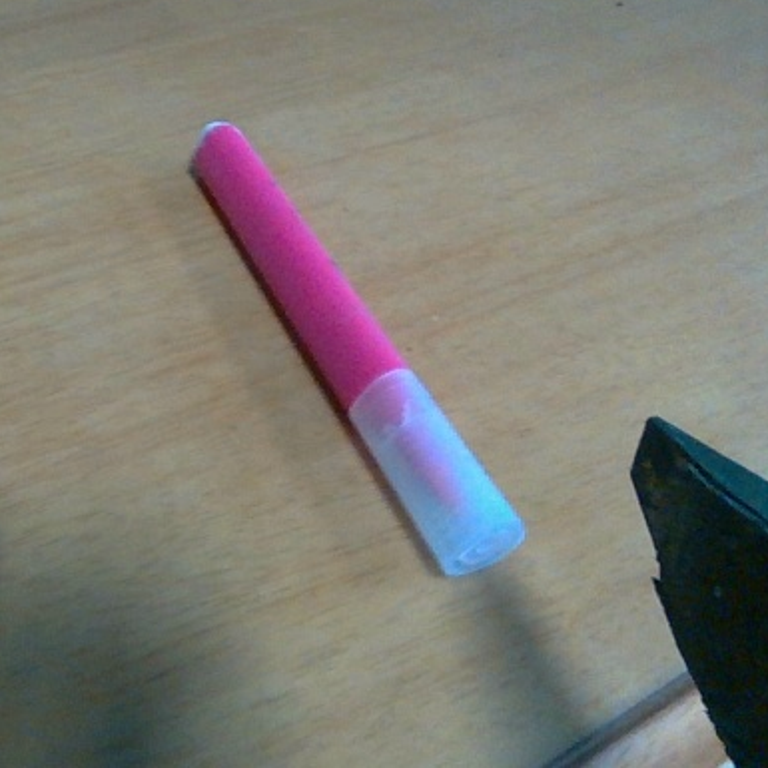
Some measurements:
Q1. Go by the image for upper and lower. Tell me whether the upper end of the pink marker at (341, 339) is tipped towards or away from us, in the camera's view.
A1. Away.

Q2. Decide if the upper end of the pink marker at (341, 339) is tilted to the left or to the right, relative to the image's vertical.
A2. Left.

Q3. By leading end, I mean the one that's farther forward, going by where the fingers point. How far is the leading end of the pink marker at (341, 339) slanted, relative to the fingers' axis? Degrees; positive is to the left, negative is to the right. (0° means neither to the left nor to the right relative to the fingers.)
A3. 22

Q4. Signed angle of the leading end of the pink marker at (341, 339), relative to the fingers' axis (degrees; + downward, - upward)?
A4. -14

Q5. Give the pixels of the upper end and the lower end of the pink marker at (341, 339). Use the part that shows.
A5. (202, 130) and (490, 564)

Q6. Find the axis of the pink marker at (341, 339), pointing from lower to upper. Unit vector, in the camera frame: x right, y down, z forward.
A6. (-0.48, -0.72, 0.51)

